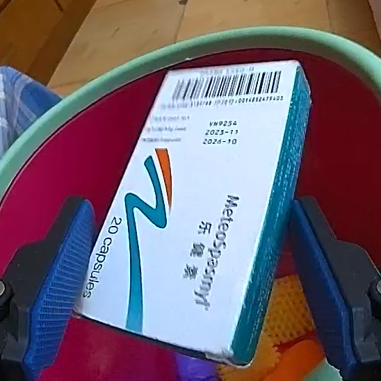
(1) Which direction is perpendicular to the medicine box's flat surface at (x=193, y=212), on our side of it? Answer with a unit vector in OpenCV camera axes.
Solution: (-0.41, -0.42, -0.81)
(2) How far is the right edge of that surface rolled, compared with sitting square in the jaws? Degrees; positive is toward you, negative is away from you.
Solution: 24
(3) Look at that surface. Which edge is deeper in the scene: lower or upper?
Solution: the upper edge
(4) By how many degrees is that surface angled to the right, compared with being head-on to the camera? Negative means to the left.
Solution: -26
